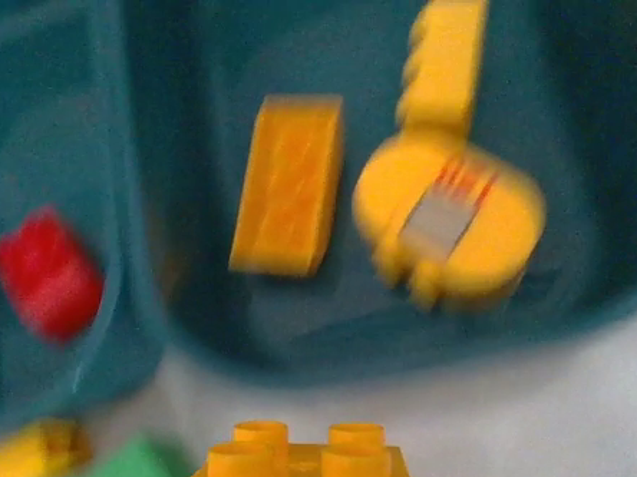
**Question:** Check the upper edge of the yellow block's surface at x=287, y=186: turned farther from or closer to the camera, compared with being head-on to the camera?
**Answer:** Farther.

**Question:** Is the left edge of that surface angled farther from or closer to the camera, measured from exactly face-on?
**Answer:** Farther.

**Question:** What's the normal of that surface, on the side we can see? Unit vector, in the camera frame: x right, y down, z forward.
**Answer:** x=-0.21, y=-0.37, z=-0.90

